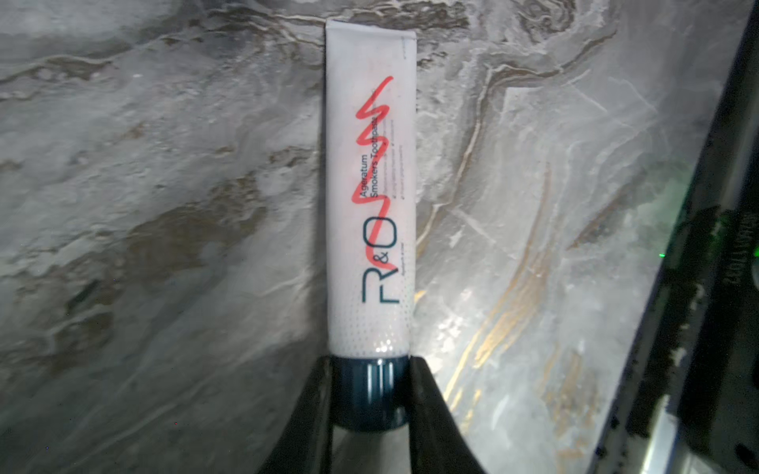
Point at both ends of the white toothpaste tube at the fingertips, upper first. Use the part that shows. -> (370,21) and (369,430)
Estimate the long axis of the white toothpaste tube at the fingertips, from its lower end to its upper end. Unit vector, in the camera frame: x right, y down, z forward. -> x=-0.01, y=-0.97, z=0.25
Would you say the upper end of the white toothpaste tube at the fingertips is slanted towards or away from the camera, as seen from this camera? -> away
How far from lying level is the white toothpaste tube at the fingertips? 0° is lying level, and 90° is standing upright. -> 3 degrees
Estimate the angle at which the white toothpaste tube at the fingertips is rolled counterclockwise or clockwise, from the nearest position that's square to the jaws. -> 0 degrees
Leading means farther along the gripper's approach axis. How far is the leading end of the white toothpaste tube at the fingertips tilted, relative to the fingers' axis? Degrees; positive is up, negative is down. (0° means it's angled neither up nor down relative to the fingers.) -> 47
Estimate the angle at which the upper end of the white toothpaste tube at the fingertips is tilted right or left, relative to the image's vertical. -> 0 degrees
